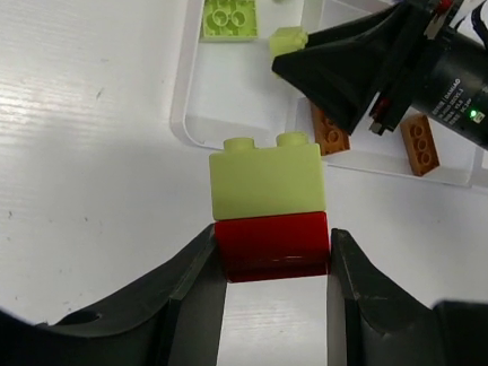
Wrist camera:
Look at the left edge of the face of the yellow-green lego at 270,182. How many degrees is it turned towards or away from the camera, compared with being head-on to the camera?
6 deg away
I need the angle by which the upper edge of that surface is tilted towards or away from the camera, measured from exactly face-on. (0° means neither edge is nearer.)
2 deg away
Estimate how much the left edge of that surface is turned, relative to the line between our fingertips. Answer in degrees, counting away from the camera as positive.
3
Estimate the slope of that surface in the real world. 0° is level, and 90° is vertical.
33 deg
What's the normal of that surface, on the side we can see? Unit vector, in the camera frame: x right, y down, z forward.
(-0.16, -0.04, -0.99)
